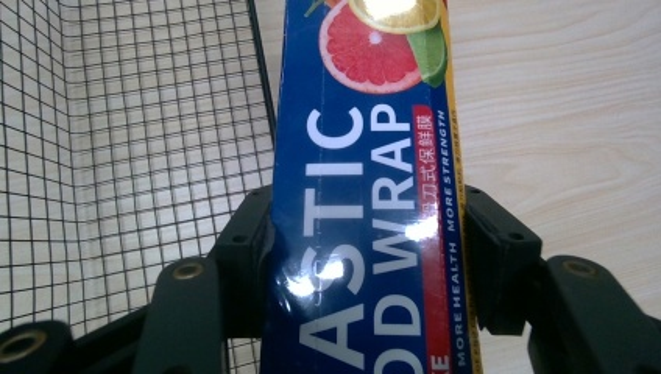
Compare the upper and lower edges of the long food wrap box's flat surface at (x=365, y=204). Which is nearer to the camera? Lower
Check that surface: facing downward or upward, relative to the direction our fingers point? Up
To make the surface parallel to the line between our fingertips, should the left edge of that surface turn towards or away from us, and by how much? Turn it towards us by 3°
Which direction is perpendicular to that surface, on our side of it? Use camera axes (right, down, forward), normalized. (-0.06, -0.30, -0.95)
